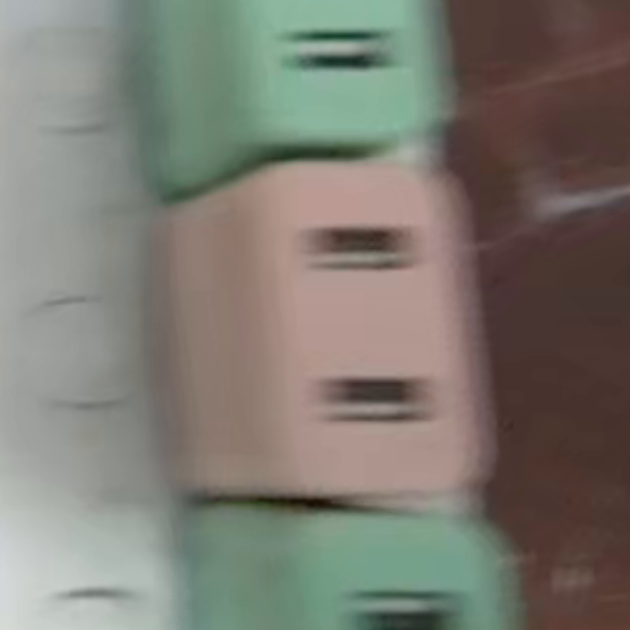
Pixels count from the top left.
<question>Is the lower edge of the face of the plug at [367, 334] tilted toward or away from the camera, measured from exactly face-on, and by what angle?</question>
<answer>6 degrees toward</answer>
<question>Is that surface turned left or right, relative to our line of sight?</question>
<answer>right</answer>
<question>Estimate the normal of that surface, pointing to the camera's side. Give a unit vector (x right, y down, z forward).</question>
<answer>[0.40, -0.10, -0.91]</answer>
